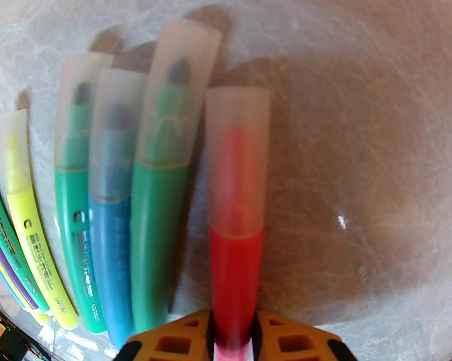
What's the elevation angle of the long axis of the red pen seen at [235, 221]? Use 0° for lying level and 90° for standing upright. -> 1°
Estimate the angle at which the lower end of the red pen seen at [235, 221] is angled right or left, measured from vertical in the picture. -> left by 1°
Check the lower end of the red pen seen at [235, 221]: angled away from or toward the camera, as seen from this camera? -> away from the camera
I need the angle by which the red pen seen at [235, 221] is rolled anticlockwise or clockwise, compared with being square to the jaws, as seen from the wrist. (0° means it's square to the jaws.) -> 0°
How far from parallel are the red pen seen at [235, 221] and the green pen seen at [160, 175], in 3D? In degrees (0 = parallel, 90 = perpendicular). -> 14°
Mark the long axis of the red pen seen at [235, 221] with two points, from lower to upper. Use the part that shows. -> [233, 354] and [236, 86]
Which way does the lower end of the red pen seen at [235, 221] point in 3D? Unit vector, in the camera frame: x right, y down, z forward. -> x=0.01, y=0.95, z=0.31
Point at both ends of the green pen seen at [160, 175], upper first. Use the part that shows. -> [194, 21] and [149, 333]
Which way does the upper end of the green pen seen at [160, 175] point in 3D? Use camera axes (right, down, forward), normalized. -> x=0.23, y=-0.92, z=-0.31
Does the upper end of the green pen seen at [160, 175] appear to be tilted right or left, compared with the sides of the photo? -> right
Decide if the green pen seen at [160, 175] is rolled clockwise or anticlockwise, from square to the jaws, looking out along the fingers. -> clockwise
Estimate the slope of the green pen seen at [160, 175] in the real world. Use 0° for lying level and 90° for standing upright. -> 2°
